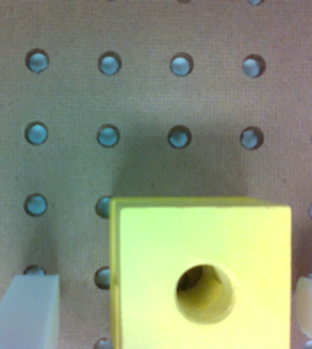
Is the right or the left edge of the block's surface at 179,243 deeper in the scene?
The right edge
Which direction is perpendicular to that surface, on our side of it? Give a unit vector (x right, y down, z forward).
x=0.19, y=0.03, z=-0.98
